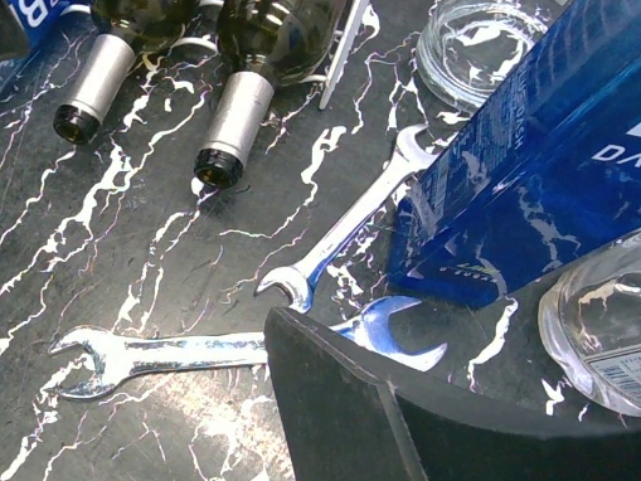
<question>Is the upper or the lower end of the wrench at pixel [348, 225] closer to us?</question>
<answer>lower</answer>
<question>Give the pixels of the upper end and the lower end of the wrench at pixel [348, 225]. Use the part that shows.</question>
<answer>[433, 131] and [272, 309]</answer>
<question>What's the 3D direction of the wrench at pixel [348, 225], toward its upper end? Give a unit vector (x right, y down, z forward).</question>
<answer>(0.58, -0.67, 0.47)</answer>
